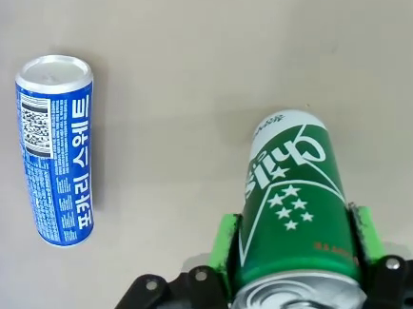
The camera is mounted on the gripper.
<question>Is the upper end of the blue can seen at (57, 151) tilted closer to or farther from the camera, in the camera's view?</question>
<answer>closer</answer>
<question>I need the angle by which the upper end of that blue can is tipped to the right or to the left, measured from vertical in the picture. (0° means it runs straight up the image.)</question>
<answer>left by 4 degrees</answer>
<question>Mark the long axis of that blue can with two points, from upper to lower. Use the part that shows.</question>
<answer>(56, 55) and (70, 245)</answer>
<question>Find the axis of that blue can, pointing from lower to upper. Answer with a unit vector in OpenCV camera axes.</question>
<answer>(0.17, -0.82, -0.55)</answer>
